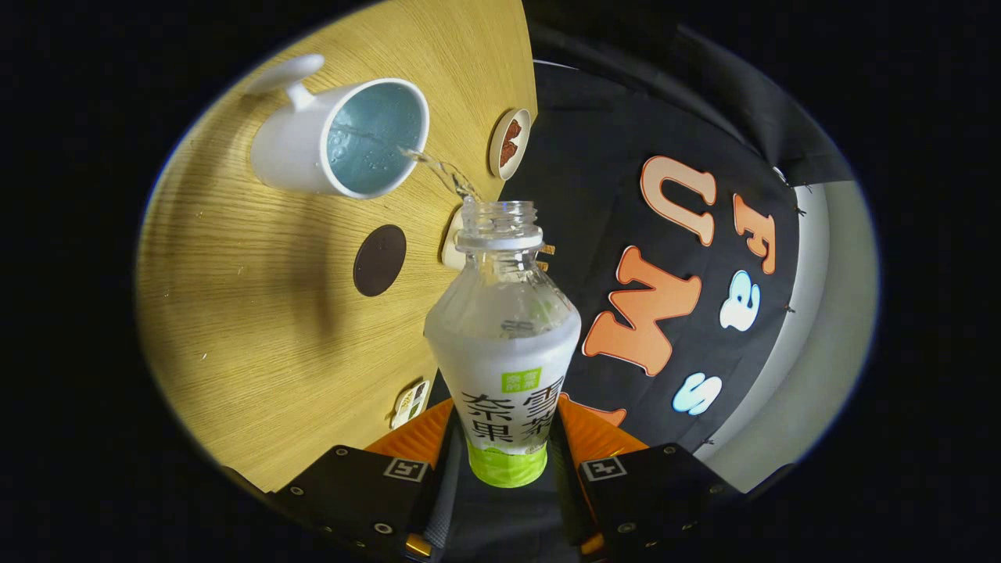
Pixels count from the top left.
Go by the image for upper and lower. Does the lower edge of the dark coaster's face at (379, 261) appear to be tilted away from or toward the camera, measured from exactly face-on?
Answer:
away from the camera
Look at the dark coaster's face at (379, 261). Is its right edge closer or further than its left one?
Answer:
further
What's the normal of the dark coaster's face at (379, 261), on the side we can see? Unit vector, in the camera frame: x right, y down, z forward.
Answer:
[0.94, 0.26, -0.20]
